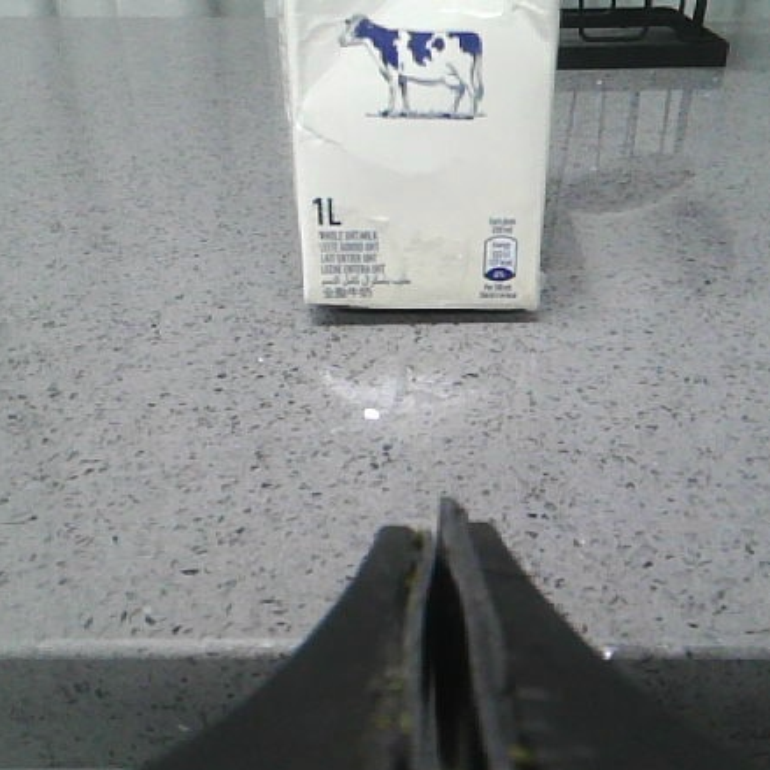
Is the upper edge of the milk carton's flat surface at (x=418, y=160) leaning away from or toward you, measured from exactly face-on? Toward me.
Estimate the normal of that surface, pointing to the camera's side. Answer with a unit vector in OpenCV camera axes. x=-0.02, y=0.49, z=-0.87
